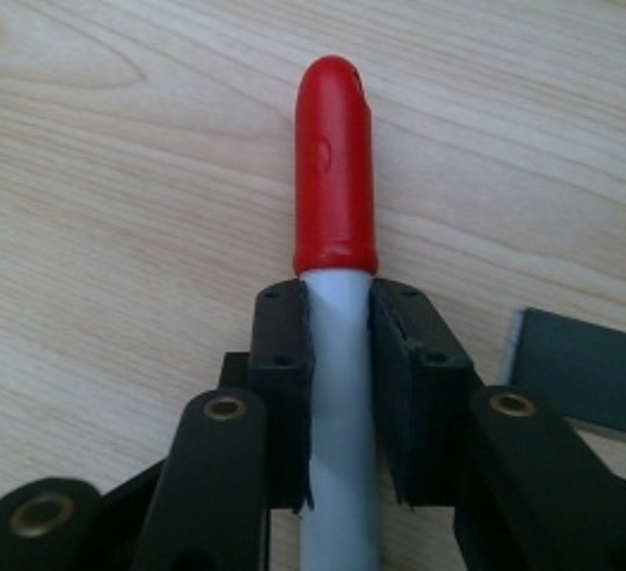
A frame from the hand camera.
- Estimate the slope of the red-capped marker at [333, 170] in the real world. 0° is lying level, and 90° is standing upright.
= 1 degree
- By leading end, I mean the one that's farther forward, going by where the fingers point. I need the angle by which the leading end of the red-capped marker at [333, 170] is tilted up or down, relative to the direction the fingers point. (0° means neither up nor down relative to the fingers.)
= up by 65 degrees
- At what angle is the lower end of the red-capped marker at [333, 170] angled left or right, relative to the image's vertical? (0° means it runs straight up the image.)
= right by 2 degrees
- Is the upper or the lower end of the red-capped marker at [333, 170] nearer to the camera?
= lower
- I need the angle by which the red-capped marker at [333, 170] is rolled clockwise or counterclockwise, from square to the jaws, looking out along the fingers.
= counterclockwise by 1 degree
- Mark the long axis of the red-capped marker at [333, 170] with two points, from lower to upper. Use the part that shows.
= [337, 275] and [330, 55]
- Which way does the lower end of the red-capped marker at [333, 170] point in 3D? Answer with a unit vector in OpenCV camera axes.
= [0.02, 0.99, -0.14]
